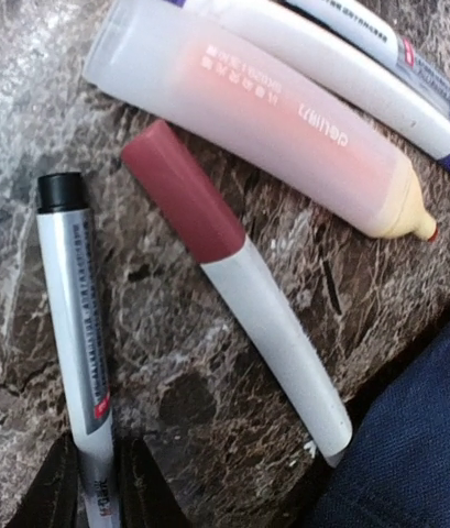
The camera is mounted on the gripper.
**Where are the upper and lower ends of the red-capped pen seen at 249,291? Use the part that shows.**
137,134 and 345,459

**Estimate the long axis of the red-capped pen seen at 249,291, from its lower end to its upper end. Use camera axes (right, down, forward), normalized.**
[-0.52, -0.75, -0.42]

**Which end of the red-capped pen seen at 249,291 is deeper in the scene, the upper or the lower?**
Lower

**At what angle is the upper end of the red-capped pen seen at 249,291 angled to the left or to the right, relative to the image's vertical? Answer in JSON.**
{"direction": "left", "degrees": 33}

